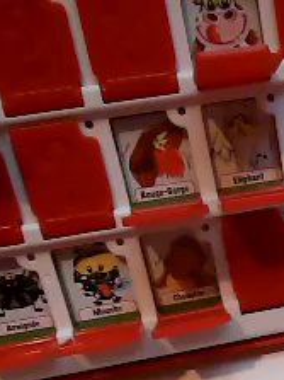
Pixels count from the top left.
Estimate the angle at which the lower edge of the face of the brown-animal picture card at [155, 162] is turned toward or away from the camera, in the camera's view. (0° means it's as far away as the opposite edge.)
Away by 2 degrees.
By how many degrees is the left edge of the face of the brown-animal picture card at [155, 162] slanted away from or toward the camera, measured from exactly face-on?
Away by 3 degrees.
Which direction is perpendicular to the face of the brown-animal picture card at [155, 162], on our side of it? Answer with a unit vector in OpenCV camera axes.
(-0.07, 0.08, -0.99)
